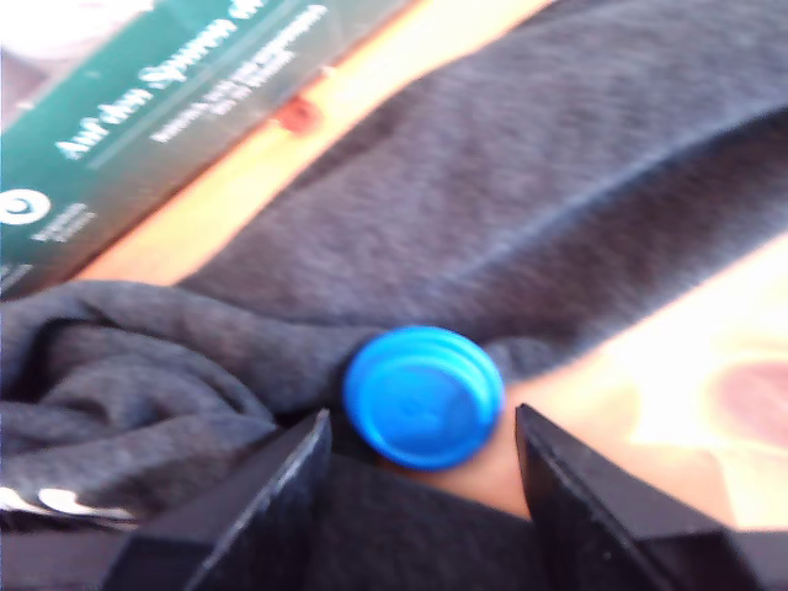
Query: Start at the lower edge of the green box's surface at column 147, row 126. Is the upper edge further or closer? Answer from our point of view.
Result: closer
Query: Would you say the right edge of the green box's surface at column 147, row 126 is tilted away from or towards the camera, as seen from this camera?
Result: away from the camera
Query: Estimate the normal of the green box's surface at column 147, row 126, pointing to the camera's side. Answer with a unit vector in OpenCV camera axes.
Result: x=0.51, y=0.79, z=-0.34
